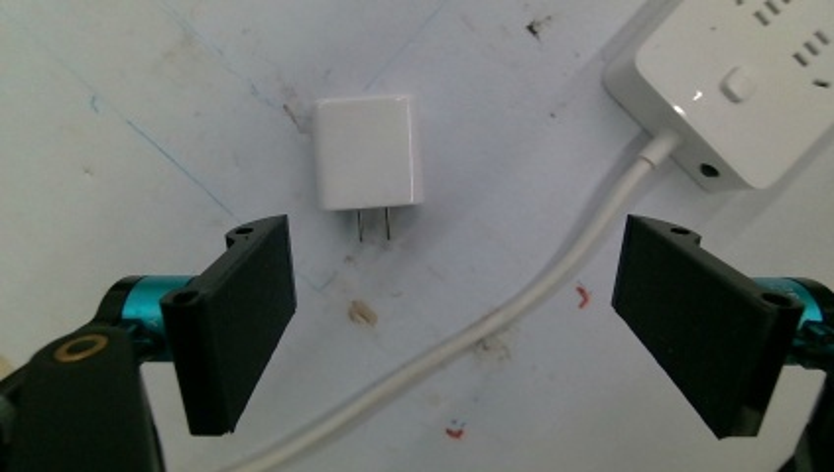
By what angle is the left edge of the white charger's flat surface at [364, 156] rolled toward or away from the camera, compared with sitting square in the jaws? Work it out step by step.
Normal (right, down, forward): [0.01, 0.04, -1.00]
Line between the fingertips: [1.00, 0.00, 0.00]
Result: 1° toward

